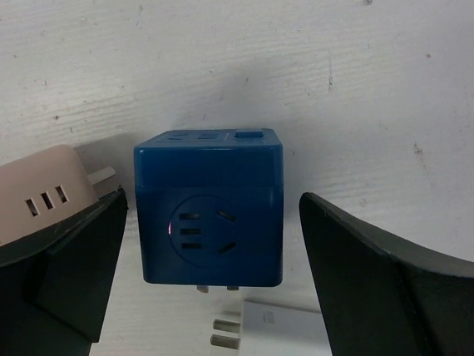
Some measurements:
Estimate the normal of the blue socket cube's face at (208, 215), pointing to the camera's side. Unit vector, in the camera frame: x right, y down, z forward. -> x=-0.03, y=0.25, z=-0.97
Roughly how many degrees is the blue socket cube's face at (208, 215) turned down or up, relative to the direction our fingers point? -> up by 39°
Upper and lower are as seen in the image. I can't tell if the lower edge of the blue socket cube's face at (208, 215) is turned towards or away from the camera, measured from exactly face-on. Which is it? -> away from the camera
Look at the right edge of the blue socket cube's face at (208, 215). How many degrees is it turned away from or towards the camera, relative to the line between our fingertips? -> towards the camera by 5°
